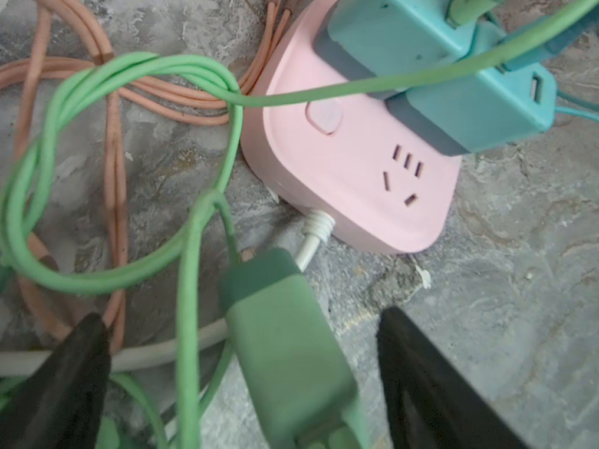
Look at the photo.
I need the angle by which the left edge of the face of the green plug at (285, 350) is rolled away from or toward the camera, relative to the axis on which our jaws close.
Away from the camera by 9 degrees
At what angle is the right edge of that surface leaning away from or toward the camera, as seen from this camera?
Toward the camera by 5 degrees
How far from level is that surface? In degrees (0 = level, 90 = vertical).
40 degrees
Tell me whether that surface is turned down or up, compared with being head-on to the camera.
Up
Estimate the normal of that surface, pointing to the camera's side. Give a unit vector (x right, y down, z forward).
(-0.05, -0.49, -0.87)
